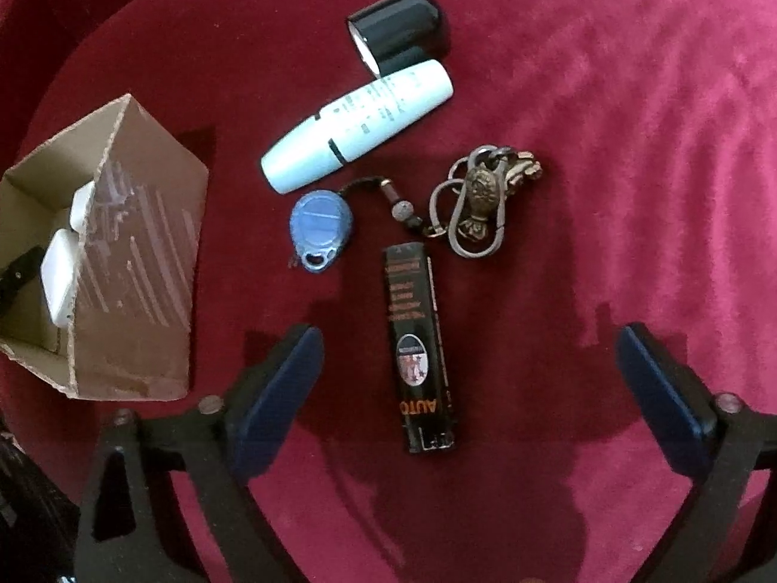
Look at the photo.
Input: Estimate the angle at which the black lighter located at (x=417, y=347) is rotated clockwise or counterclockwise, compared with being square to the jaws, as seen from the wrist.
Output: Counterclockwise by 11°
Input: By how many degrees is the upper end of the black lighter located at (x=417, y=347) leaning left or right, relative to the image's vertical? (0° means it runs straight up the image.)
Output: Left by 8°
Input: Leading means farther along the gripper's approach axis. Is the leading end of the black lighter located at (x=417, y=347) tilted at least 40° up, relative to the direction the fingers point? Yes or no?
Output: Yes
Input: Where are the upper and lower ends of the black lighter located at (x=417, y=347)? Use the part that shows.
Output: (x=404, y=242) and (x=434, y=451)
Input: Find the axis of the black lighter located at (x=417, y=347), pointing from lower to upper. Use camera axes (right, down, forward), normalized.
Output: (-0.10, -0.98, 0.18)
